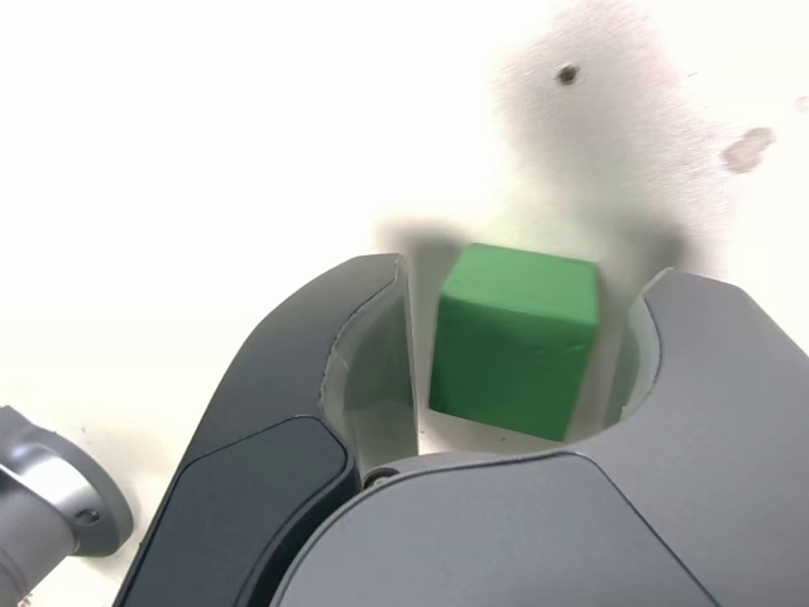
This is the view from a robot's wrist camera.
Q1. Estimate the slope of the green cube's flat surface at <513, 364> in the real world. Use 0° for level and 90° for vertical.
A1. 3°.

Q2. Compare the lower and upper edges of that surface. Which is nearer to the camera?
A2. The upper edge.

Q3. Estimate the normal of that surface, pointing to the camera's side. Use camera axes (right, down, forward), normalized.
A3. (-0.32, 0.40, -0.86)

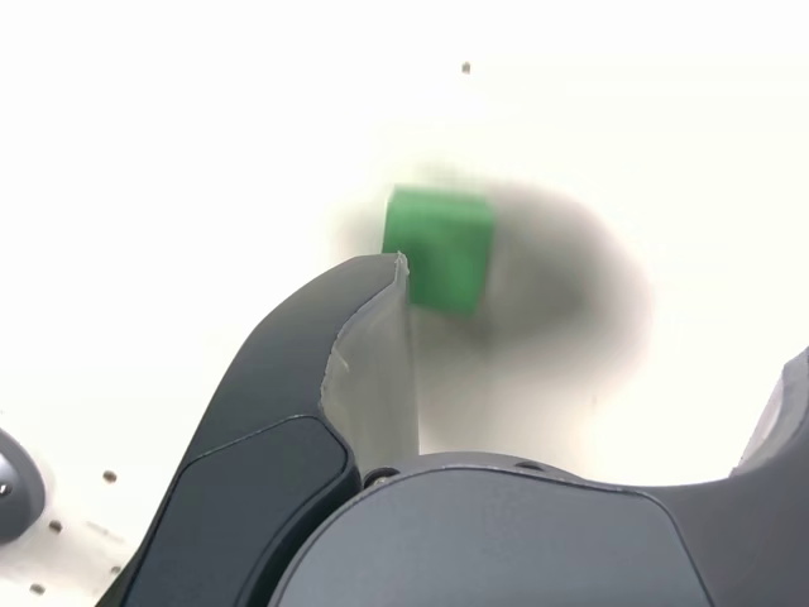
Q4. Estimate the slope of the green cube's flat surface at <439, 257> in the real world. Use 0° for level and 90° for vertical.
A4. 2°.

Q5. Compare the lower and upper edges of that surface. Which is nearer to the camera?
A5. The upper edge.

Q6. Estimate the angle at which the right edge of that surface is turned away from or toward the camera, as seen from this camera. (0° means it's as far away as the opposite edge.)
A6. Toward the camera by 1°.

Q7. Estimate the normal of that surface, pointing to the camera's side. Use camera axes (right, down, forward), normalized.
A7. (-0.07, 0.36, -0.93)

